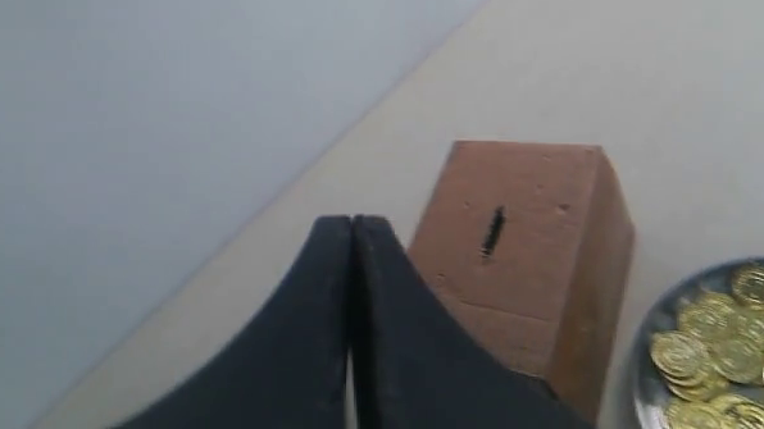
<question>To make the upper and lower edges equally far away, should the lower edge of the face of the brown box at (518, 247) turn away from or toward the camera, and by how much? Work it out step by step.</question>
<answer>Normal (right, down, forward): x=-0.44, y=-0.59, z=-0.67
Result: Turn it 36° away from the camera.</answer>
